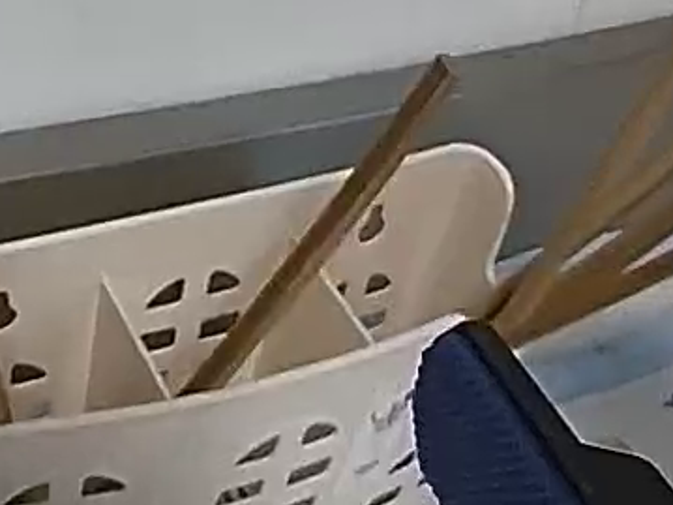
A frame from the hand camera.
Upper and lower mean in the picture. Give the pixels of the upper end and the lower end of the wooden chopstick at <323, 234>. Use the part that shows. <449, 62> and <190, 401>
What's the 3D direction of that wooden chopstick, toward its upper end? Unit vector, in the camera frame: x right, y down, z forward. (0.56, -0.72, -0.41)
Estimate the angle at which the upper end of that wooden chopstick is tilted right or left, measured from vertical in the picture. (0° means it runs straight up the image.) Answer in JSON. {"direction": "right", "degrees": 37}
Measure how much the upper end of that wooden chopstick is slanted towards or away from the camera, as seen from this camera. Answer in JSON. {"direction": "towards", "degrees": 25}
